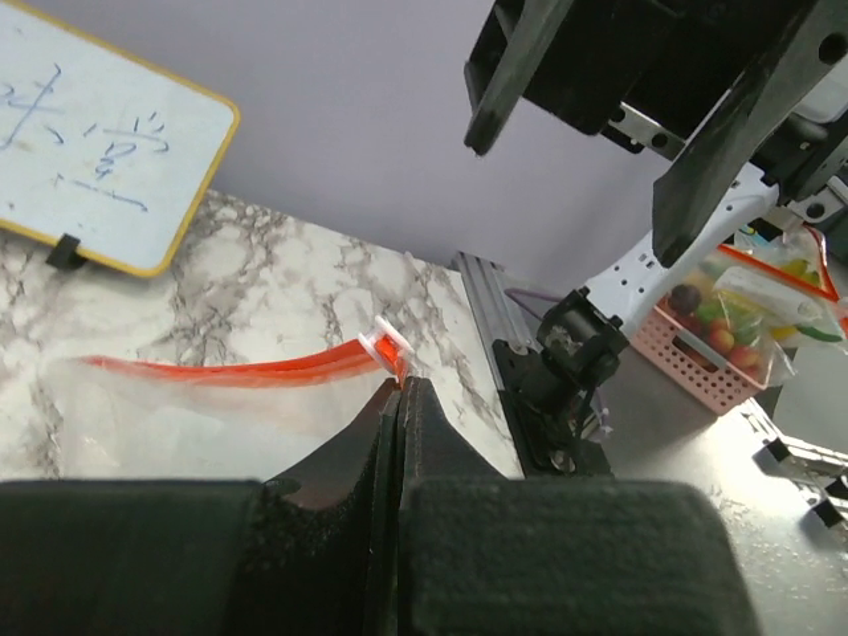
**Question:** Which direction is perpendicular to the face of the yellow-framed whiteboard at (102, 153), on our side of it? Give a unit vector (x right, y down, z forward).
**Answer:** [0.36, -0.29, -0.89]

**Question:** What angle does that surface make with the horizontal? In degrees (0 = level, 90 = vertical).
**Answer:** 33 degrees

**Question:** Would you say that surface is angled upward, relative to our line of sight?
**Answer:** Yes

